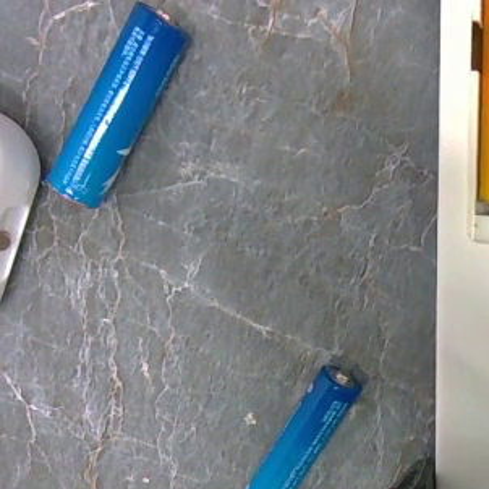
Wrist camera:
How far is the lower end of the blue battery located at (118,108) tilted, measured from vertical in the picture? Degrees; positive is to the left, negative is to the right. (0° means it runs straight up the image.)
27
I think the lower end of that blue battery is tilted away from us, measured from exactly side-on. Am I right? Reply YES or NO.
YES
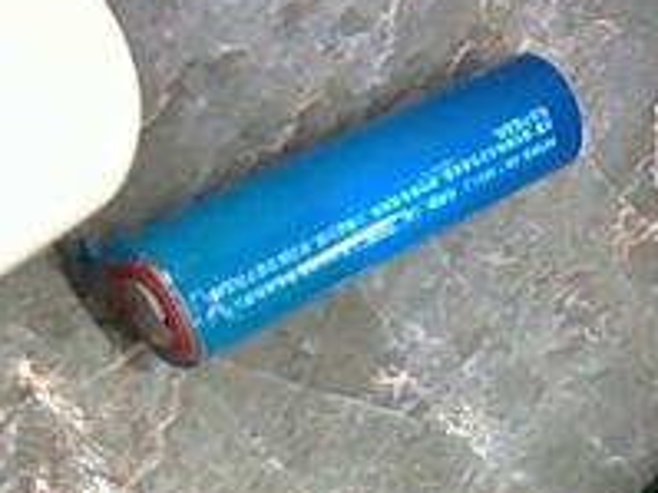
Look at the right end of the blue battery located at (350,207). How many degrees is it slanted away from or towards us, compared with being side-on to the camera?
29° away from us
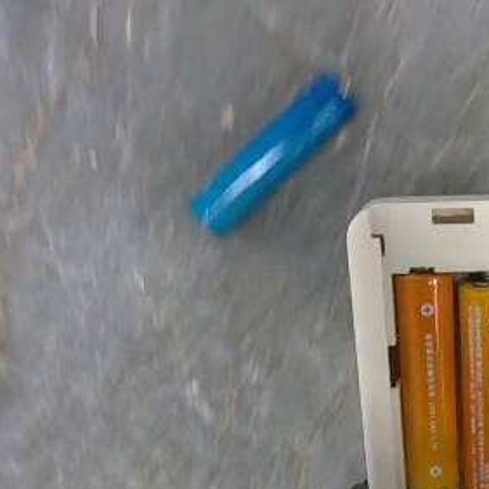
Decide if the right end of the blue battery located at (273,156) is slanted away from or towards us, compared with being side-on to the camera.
Towards us
